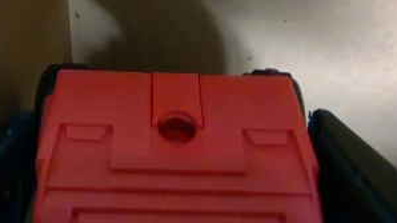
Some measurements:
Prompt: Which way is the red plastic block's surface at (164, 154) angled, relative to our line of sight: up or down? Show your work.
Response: Normal (right, down, forward): (0.10, -0.36, -0.93)
Result: up

